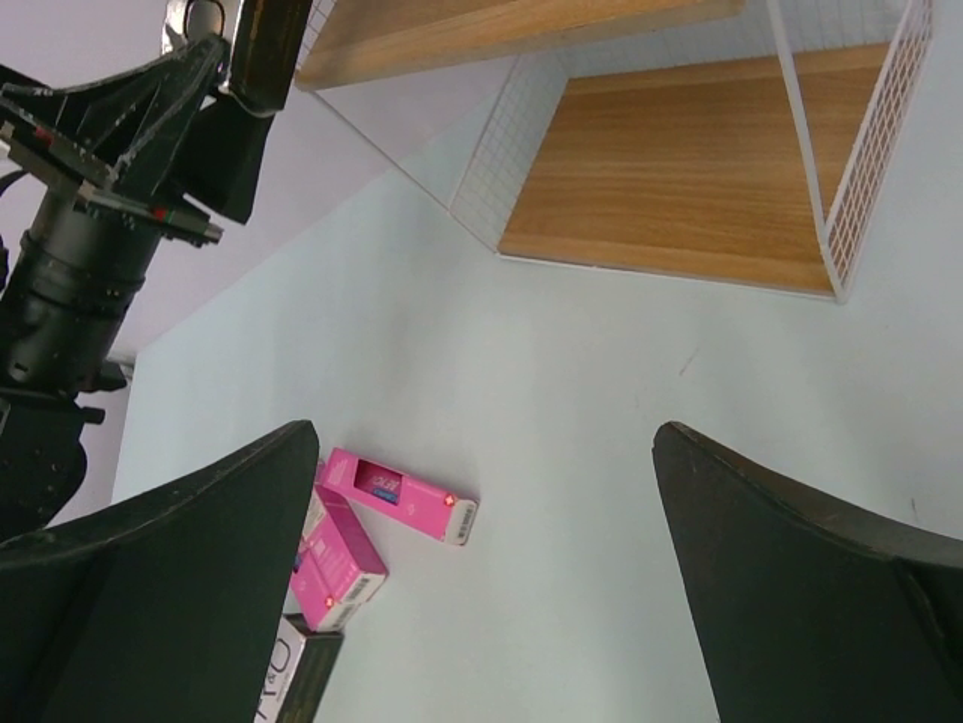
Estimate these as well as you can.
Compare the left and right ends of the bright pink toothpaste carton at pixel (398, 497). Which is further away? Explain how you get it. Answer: Ends: right (470, 530); left (326, 464)
Axis, left to right (right, down, forward): x=0.73, y=0.14, z=-0.67
Result: The left end
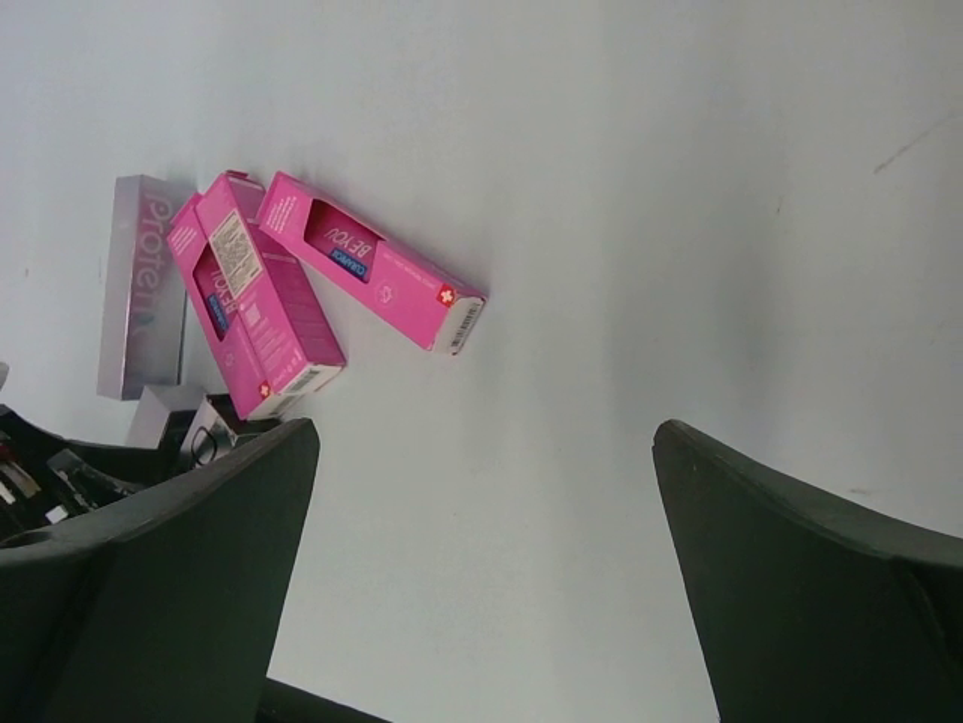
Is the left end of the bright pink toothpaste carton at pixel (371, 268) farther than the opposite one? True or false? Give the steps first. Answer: Ends: left (264, 193); right (469, 336)
Axis, right to left (right, down, forward): x=-0.71, y=-0.51, z=0.48
Result: True
